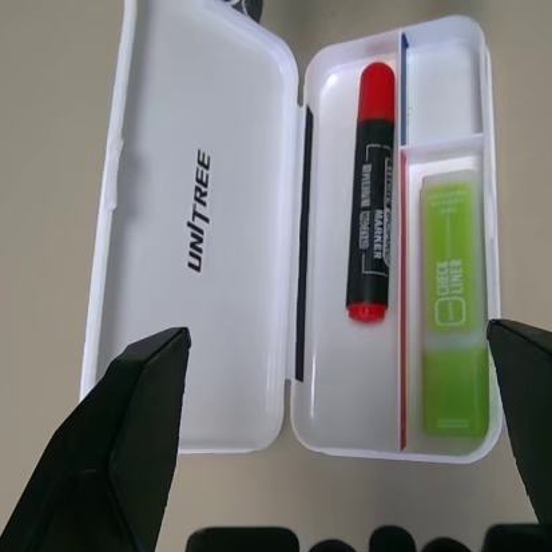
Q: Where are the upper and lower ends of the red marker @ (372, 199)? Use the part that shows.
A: (376, 63) and (367, 322)
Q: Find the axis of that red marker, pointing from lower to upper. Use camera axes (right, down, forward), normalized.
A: [0.07, -0.95, 0.29]
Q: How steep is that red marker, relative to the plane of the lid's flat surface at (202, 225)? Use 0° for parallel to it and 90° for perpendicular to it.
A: 0°.
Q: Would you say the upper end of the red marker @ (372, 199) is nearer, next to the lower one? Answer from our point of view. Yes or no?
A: No.
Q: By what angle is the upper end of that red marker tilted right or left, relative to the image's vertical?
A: Right by 2°.
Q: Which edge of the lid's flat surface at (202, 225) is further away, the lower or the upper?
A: The upper edge.
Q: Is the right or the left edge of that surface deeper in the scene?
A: The right edge.
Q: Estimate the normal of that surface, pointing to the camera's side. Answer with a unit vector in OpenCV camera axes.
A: [0.61, -0.19, -0.77]
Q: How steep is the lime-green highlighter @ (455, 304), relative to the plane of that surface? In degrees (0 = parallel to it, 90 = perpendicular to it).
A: 1°.
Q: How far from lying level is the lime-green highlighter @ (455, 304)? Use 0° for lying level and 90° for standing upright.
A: 1°.
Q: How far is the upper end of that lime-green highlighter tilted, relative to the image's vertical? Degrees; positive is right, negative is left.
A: -1
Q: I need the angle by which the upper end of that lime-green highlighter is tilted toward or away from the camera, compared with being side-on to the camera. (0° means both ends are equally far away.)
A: Away from the camera by 15°.
